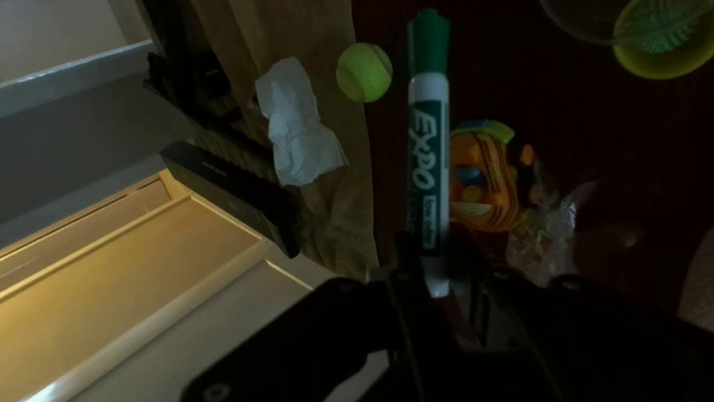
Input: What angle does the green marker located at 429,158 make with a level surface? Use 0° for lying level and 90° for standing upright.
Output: 28 deg.
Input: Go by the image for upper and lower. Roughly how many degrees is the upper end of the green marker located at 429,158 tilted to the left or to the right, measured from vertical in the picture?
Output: 0 deg.
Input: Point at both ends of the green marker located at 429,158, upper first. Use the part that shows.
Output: 429,9 and 429,297
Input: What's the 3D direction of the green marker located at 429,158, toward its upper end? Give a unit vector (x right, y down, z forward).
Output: (-0.01, -1.00, -0.03)
